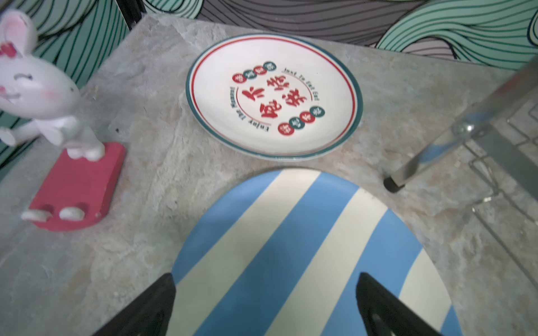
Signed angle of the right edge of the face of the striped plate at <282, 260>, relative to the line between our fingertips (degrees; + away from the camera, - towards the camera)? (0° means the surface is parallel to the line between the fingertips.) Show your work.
Normal (right, down, forward): x=0.10, y=-0.51, z=-0.85
Line between the fingertips: x=1.00, y=0.00, z=0.03
Result: 4
